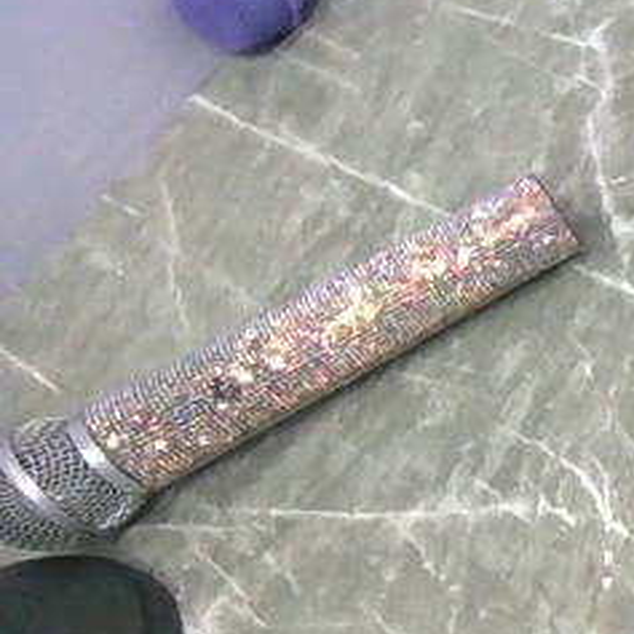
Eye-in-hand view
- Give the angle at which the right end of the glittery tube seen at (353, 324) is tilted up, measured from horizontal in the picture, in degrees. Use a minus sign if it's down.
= 29
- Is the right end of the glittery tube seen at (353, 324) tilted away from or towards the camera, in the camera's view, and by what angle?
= towards by 6°
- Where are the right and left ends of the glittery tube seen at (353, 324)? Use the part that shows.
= (558, 211) and (109, 459)
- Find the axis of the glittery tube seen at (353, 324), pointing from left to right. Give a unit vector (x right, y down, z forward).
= (0.83, -0.55, -0.12)
